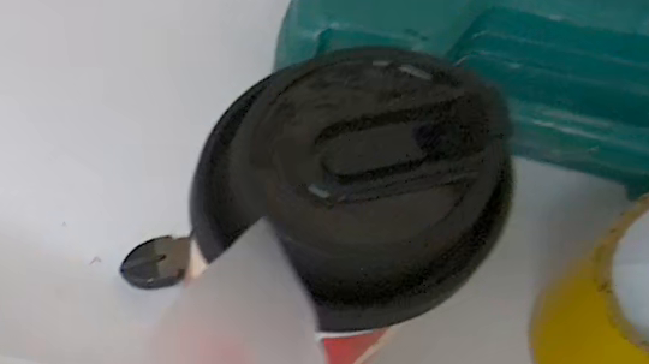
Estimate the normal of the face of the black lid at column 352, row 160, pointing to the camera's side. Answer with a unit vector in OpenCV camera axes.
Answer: x=0.28, y=-0.50, z=-0.82
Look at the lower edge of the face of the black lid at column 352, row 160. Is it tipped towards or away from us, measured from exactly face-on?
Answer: Towards us
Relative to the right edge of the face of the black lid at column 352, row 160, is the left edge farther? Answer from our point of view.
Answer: No
